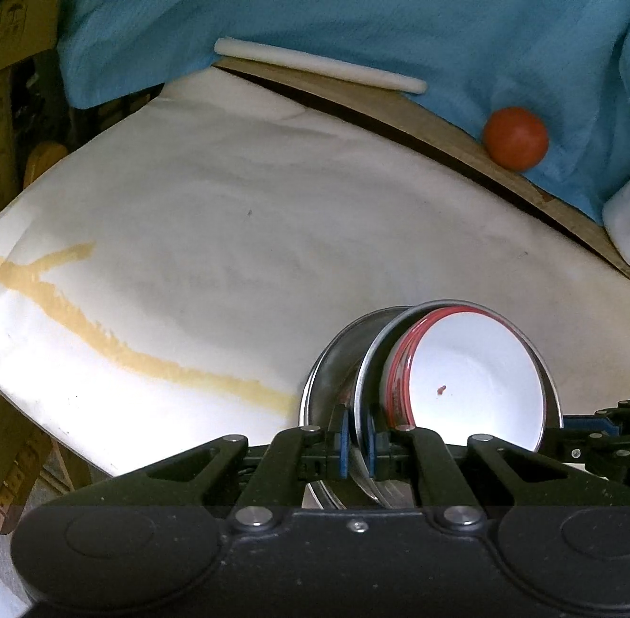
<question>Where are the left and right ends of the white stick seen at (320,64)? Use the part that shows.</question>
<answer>(214,48) and (424,94)</answer>
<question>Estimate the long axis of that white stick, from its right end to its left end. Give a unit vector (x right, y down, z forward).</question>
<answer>x=-0.98, y=-0.13, z=-0.17</answer>
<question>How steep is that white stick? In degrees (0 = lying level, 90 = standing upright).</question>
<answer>4°</answer>
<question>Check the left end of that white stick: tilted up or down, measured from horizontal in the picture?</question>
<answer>up</answer>
